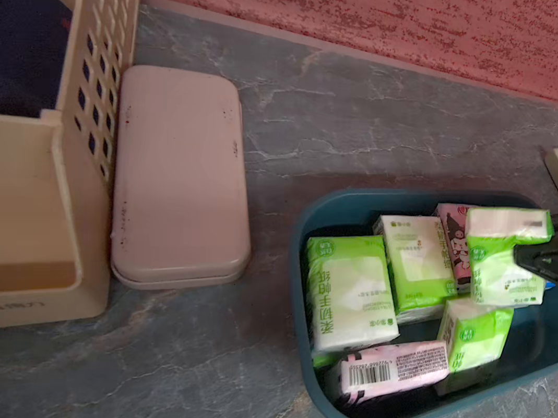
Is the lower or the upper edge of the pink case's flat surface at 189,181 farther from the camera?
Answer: the upper edge
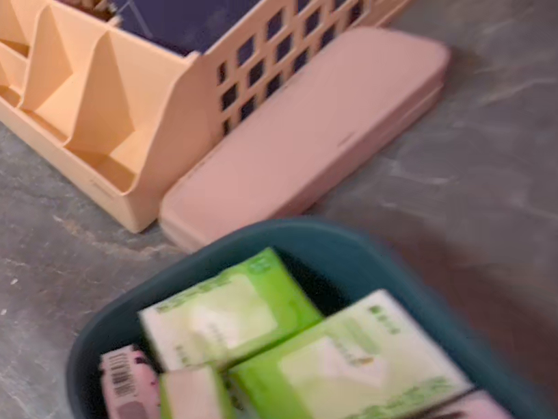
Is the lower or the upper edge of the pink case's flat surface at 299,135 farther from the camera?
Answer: the upper edge
